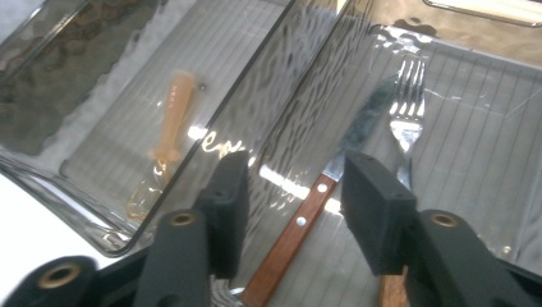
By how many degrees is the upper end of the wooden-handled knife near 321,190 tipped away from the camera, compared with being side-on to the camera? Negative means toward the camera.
18

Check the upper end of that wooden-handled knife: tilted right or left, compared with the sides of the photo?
right

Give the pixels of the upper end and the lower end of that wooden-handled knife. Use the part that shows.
393,76 and 247,306

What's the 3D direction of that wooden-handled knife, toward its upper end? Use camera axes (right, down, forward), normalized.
[0.56, -0.78, 0.27]

